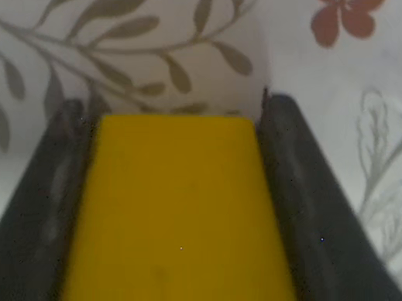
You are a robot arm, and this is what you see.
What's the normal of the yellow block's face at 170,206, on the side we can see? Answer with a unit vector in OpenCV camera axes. (0.04, -0.71, -0.71)
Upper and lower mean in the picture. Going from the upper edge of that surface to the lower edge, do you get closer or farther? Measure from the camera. closer
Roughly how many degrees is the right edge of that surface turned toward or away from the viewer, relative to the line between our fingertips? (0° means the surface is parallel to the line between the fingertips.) away by 1 degree
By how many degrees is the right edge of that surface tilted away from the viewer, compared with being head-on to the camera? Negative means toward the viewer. 1
